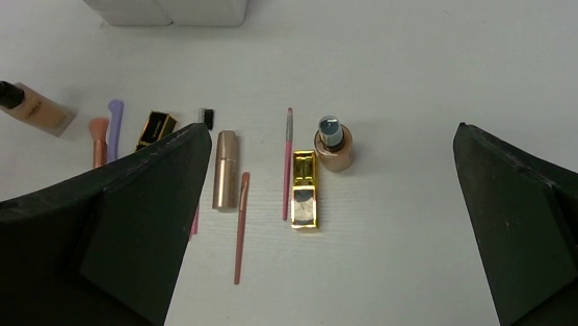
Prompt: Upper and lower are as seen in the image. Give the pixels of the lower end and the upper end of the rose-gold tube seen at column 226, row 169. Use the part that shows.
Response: column 223, row 208 and column 228, row 130

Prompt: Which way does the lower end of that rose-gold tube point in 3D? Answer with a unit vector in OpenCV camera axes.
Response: x=0.00, y=0.98, z=-0.21

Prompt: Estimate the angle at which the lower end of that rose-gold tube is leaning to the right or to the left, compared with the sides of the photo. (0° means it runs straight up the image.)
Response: left by 4°

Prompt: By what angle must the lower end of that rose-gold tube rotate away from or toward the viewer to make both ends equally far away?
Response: turn it away from the viewer by 11°

